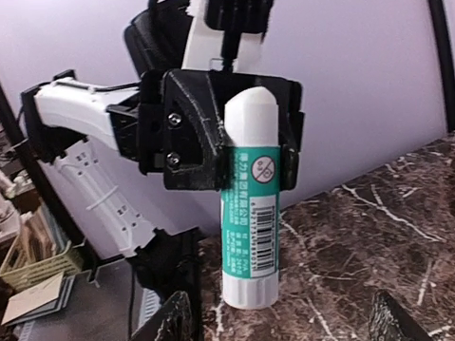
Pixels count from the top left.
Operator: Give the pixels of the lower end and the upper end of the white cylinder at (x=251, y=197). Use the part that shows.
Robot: (x=249, y=308) and (x=255, y=86)
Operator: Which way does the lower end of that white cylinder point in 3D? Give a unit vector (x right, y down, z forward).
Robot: [-0.03, 1.00, 0.08]
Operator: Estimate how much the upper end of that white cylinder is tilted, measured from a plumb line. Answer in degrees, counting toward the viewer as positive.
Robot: -20
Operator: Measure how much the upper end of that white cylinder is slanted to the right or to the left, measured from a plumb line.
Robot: 26 degrees to the right
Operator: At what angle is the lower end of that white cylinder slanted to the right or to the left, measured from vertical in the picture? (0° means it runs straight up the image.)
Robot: 2 degrees to the left
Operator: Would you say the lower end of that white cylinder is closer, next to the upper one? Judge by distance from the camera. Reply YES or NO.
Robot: NO
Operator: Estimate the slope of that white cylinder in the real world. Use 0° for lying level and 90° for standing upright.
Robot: 59 degrees
